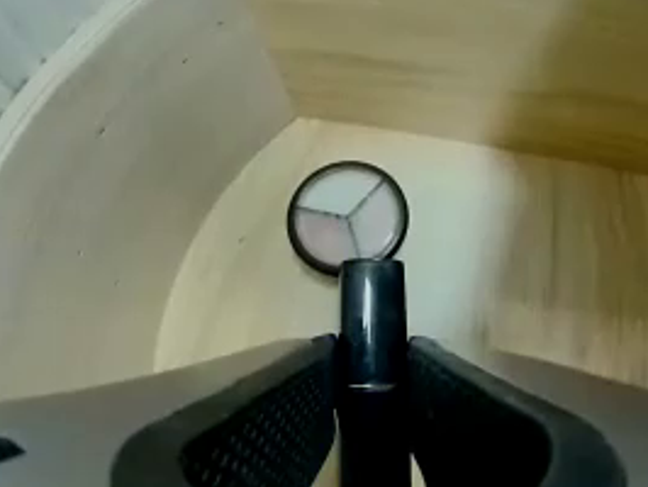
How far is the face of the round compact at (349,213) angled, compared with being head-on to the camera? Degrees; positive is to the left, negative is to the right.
9

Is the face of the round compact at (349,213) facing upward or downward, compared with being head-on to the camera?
upward

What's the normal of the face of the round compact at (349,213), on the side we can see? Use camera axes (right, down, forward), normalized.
(-0.22, -0.20, -0.96)

